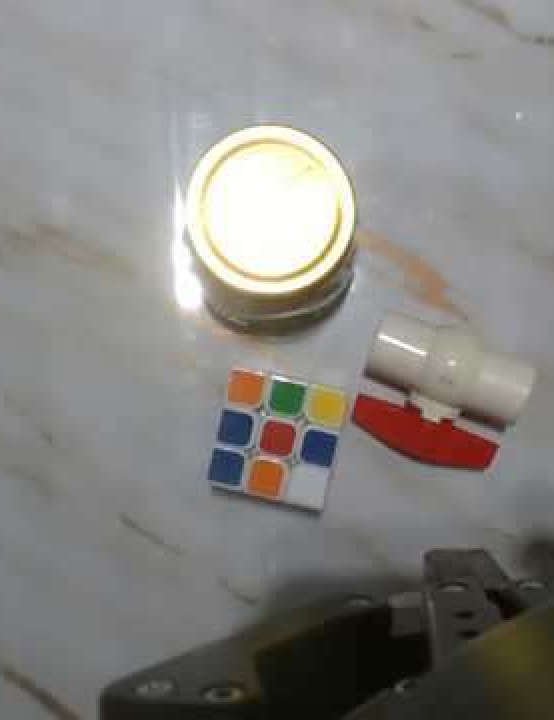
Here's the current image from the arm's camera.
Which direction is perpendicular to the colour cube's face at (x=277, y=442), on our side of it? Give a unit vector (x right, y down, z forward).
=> [-0.02, -0.03, -1.00]
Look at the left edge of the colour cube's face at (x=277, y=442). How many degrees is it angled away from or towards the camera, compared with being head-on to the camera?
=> 1° away from the camera
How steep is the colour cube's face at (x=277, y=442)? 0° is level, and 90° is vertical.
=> 1°
